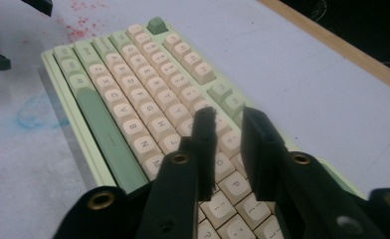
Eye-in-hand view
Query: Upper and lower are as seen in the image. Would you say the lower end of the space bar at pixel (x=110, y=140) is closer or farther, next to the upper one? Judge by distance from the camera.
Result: closer
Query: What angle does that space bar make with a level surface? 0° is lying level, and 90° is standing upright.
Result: 0 degrees
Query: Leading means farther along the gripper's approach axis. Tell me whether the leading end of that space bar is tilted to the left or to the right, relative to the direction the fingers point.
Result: left
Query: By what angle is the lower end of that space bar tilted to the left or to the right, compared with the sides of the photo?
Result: 28 degrees right
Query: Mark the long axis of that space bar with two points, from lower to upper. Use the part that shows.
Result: (x=136, y=189) and (x=83, y=88)
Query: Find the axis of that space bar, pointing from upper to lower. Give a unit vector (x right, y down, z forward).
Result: [0.55, 0.68, -0.48]
